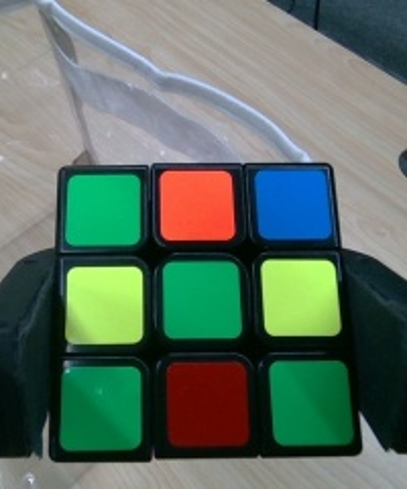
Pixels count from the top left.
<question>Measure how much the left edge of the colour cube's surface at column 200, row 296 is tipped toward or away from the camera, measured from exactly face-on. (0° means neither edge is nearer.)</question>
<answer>5° toward.</answer>
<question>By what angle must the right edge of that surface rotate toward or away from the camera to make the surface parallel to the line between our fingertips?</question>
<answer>Turn it 1° away from the camera.</answer>
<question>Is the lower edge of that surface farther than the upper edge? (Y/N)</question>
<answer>N</answer>
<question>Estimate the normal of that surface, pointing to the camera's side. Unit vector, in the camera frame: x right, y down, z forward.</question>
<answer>x=0.10, y=-0.28, z=-0.96</answer>
